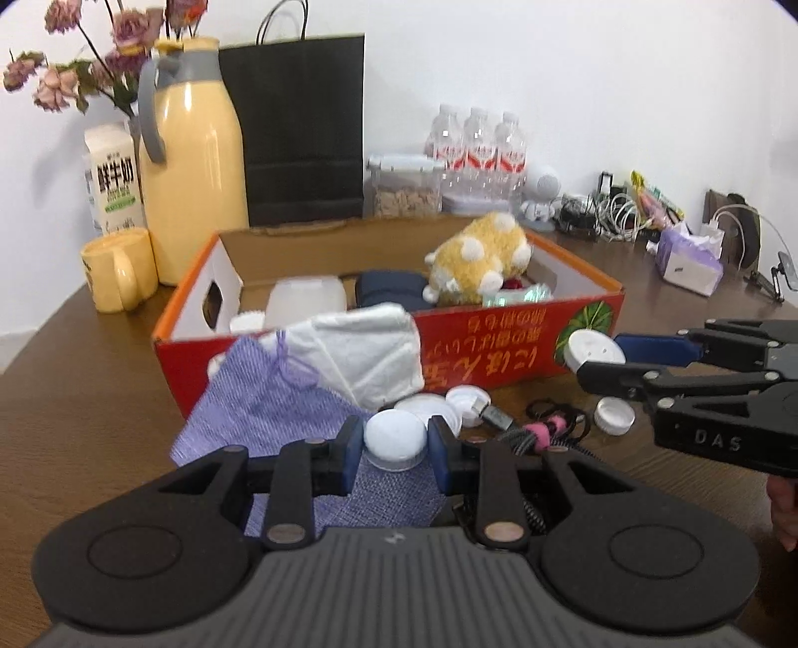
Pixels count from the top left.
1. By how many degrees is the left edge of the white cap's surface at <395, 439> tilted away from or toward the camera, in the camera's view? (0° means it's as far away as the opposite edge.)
0 deg.
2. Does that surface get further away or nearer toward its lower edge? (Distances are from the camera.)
Nearer.
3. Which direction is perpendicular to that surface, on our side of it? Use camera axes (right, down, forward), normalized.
[0.00, -0.74, -0.68]
